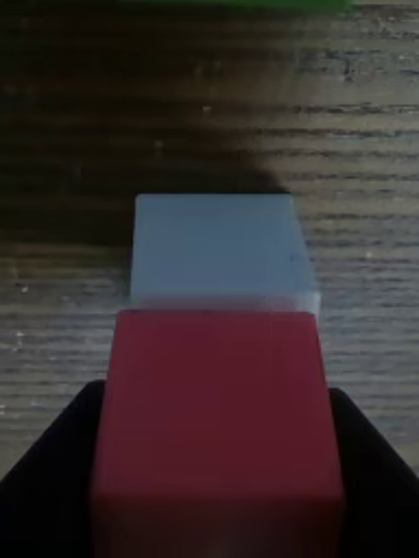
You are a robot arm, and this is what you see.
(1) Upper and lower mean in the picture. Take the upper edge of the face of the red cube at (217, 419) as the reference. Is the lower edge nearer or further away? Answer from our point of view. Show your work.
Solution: Normal (right, down, forward): (0.02, -0.75, -0.66)
Result: nearer
